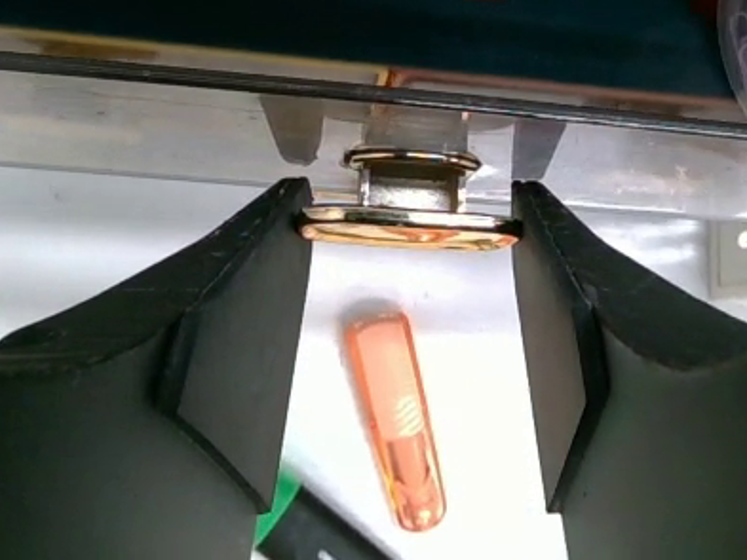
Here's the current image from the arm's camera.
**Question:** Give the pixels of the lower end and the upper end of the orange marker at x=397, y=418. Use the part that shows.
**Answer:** x=423, y=530 and x=374, y=316

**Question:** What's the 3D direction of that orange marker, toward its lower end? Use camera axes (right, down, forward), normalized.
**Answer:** [0.23, 0.97, 0.04]

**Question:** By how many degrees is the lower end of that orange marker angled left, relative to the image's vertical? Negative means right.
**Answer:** -13

